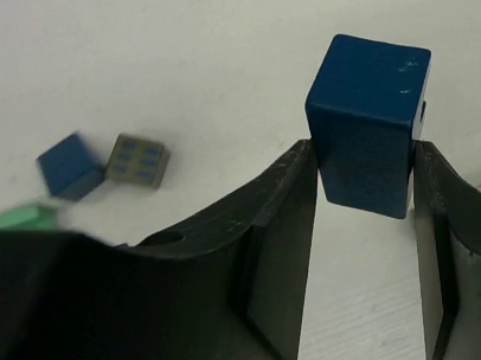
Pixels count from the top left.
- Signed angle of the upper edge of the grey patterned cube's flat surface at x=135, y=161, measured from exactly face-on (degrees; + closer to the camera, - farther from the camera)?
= -11
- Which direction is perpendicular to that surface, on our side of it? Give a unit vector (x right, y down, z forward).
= (-0.02, -0.14, -0.99)
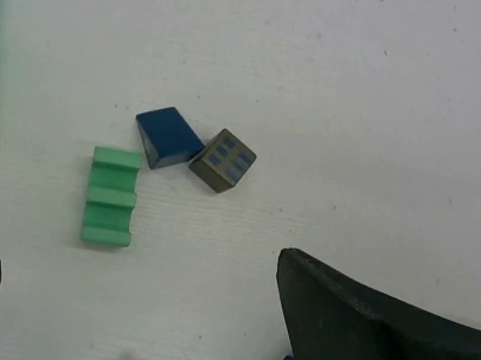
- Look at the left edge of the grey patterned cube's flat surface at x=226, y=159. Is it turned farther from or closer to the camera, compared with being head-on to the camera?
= Closer to the camera.
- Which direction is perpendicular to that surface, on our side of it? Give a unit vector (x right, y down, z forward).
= (0.37, -0.17, -0.91)
